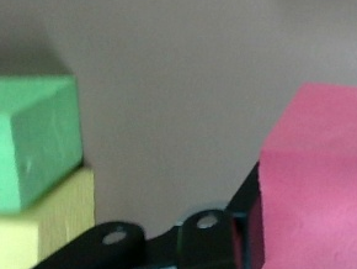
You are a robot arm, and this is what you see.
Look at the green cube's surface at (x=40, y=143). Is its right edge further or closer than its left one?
further

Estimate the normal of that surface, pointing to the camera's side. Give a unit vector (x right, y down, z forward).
(0.93, 0.07, -0.35)

